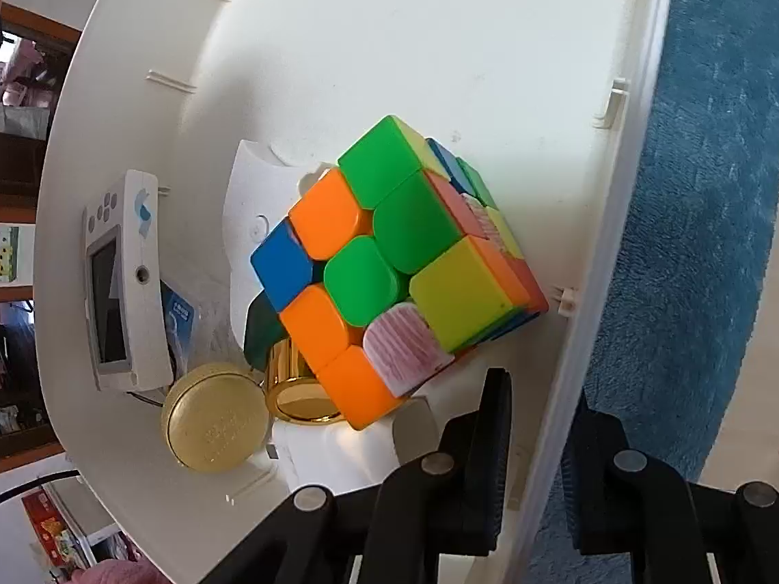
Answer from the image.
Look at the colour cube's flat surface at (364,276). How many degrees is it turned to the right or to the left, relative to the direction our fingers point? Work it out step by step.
Normal (right, down, forward): [-0.46, 0.07, -0.88]
Fingers: [0.32, -0.30, 0.90]
Result: 9 degrees left.
